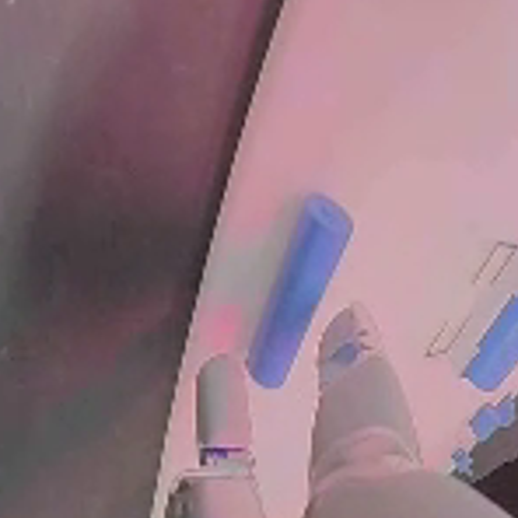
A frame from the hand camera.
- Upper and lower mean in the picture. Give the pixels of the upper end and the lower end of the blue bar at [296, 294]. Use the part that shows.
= [334, 203] and [260, 384]
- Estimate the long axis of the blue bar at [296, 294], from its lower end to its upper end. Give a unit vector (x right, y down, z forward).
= [0.34, -0.79, -0.51]
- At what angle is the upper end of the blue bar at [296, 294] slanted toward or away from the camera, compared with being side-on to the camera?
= Toward the camera by 33°
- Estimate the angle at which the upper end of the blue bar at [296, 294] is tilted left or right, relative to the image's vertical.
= Right by 22°
